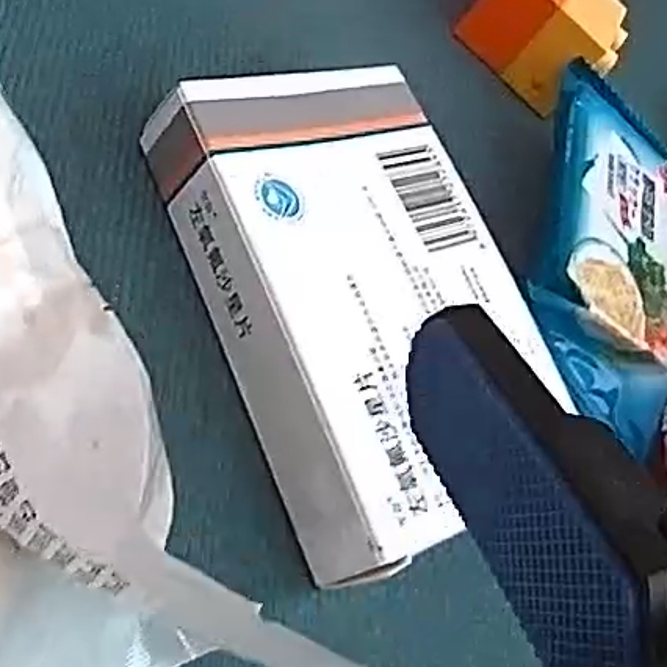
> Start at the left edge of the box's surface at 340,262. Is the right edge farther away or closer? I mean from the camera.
Farther away
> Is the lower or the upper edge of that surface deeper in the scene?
Upper
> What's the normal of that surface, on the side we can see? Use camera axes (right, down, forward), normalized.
(0.53, -0.41, -0.74)
